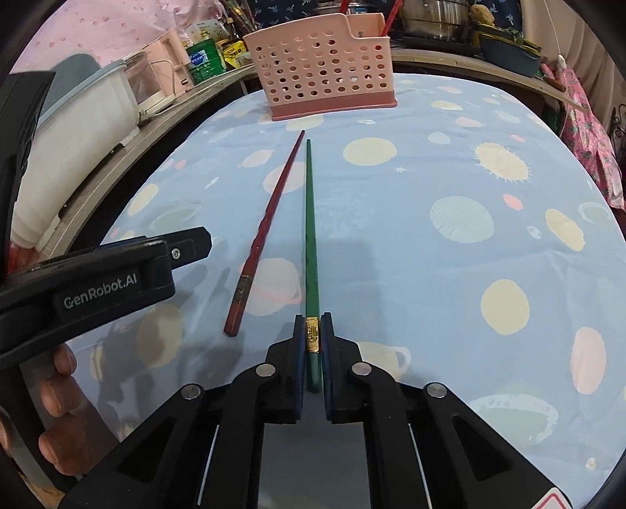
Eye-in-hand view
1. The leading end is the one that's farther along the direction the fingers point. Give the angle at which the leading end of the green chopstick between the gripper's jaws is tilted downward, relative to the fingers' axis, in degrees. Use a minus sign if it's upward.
-38
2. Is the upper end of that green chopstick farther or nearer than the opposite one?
farther
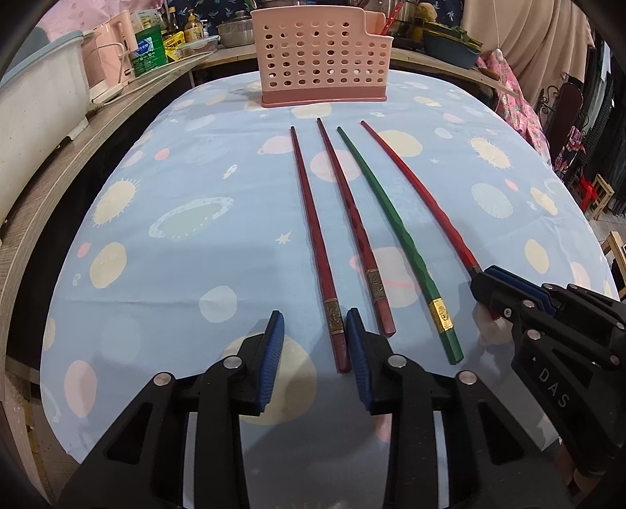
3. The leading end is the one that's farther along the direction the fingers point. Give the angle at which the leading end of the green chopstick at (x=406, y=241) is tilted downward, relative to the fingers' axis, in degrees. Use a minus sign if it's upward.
-41
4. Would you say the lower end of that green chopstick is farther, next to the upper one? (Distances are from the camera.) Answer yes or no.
no
